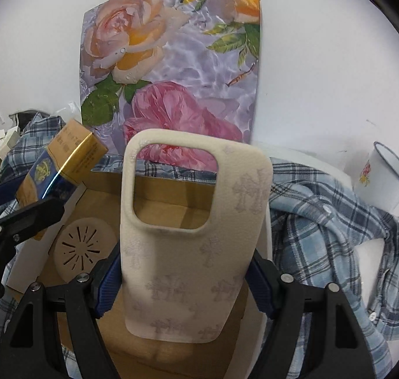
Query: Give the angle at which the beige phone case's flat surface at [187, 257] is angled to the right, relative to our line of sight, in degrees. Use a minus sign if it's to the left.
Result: 2
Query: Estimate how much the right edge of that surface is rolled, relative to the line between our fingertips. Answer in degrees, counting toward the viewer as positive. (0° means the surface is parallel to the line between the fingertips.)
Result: 0
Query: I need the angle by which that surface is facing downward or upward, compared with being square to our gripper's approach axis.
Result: Up by 4°.
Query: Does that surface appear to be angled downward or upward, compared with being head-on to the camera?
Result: Down.
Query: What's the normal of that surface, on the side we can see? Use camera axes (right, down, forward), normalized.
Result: [0.09, 0.16, -0.98]
